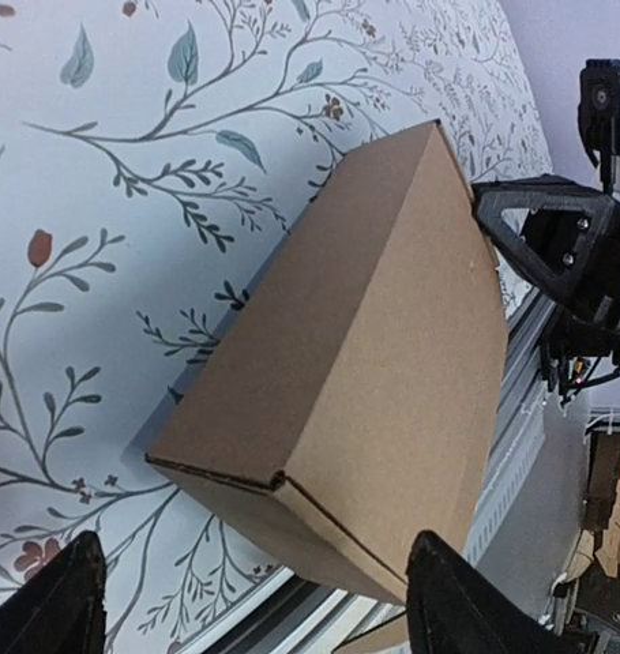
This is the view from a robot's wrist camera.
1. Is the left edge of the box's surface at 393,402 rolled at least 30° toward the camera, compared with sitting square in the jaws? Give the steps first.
Normal (right, down, forward): x=0.78, y=-0.10, z=-0.62
Line between the fingertips: x=0.99, y=0.00, z=0.11
Result: Yes
